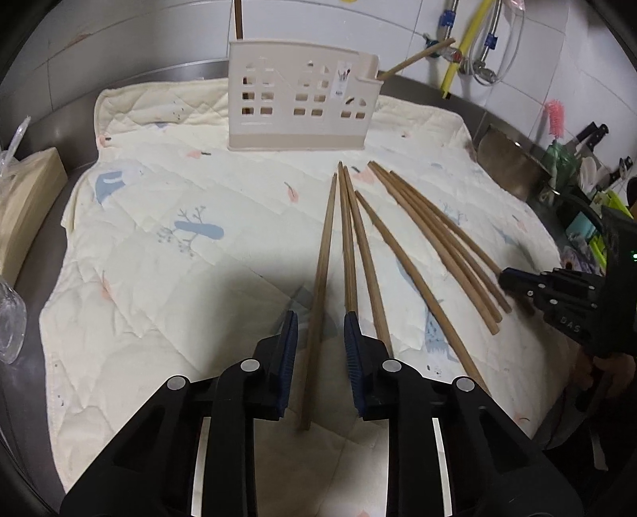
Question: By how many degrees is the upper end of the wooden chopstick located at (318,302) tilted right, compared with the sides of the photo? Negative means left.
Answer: 7

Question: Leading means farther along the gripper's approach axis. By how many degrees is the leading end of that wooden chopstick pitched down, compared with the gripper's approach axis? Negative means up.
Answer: -34

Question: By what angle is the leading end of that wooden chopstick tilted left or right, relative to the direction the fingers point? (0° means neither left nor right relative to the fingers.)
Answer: Right by 7°.

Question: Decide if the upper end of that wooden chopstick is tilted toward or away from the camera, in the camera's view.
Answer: Away.

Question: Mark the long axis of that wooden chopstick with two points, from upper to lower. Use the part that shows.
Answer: (333,173) and (303,429)

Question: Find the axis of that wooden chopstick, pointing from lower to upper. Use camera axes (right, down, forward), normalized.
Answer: (0.10, -0.75, 0.65)

